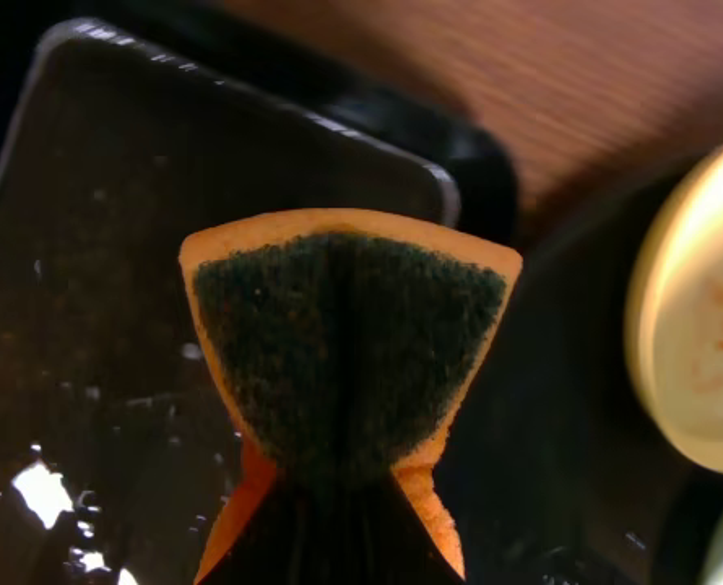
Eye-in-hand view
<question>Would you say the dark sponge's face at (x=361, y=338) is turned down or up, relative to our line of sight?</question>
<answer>Down.</answer>
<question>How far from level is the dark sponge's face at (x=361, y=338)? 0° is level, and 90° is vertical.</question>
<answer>12°.</answer>
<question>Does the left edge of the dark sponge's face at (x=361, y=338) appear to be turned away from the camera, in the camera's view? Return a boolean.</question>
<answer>False</answer>
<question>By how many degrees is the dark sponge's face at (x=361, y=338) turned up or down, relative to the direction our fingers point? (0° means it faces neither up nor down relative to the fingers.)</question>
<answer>20° up.</answer>
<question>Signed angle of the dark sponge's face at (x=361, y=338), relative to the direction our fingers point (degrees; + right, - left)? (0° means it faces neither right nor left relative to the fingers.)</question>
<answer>6</answer>
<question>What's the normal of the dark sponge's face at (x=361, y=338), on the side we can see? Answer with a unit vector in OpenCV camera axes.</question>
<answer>x=0.16, y=0.11, z=-0.98</answer>
